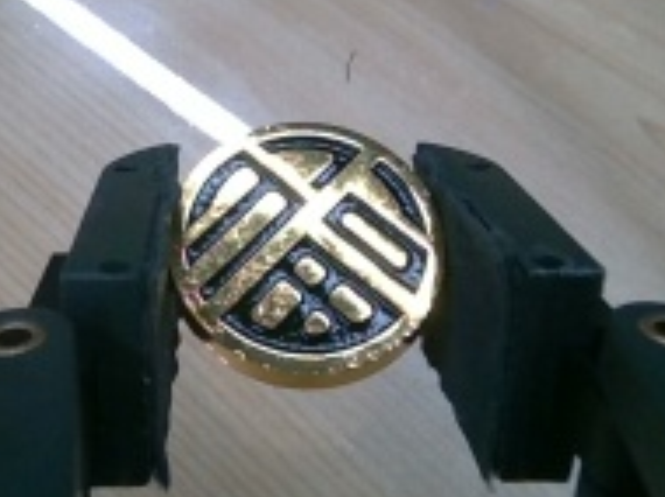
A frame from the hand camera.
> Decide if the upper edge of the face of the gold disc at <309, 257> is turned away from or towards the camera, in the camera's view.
Away
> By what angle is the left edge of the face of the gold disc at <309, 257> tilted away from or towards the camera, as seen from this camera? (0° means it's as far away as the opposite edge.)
Towards by 1 degree
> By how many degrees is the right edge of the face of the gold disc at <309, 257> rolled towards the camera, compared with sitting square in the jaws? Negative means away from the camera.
5
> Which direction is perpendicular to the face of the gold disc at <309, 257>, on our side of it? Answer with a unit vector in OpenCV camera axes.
x=0.05, y=-0.37, z=-0.93
